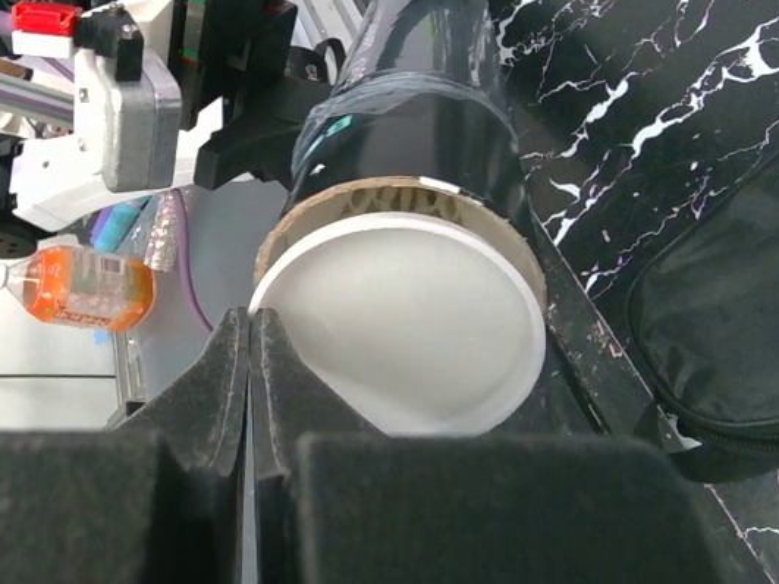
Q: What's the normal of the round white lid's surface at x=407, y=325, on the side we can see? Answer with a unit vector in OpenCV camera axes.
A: [0.01, 0.41, -0.91]
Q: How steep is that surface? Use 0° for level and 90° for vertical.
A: 55 degrees
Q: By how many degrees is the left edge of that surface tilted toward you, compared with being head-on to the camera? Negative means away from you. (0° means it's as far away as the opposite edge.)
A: 2
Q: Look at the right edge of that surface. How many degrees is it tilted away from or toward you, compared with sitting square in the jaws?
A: toward by 10 degrees
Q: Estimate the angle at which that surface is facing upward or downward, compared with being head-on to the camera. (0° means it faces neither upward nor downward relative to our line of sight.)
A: down by 27 degrees
